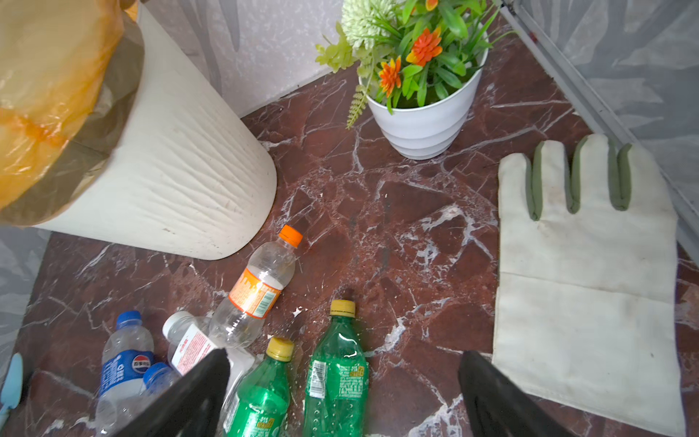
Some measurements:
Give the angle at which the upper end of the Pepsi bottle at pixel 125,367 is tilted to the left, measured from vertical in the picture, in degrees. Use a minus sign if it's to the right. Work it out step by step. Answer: Ends: upper 136,310; lower 113,434
Result: -11
